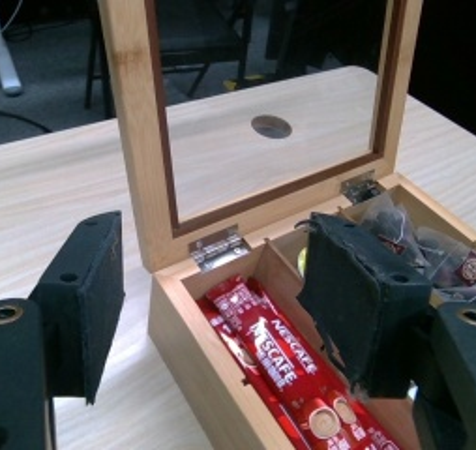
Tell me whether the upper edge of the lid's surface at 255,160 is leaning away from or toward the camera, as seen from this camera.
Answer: Toward the camera.
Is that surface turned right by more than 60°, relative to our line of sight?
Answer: No.
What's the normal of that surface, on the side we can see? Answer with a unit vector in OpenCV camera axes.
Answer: (0.64, 0.28, -0.71)
